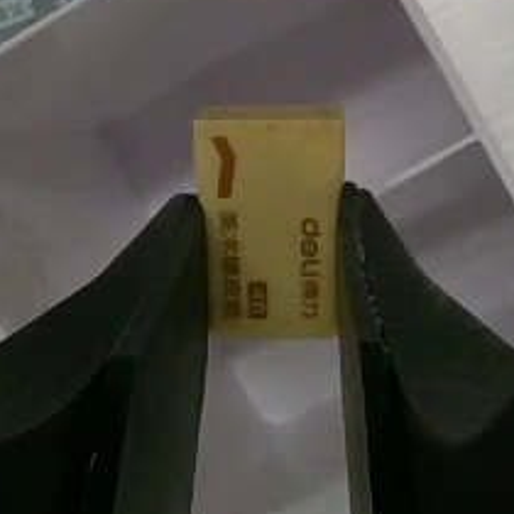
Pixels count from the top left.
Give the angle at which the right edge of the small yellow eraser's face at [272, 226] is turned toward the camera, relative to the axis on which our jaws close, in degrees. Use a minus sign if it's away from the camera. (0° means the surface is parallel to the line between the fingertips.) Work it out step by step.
Normal (right, down, forward): x=0.01, y=0.32, z=-0.95
Line between the fingertips: x=1.00, y=-0.01, z=-0.06
Result: -4
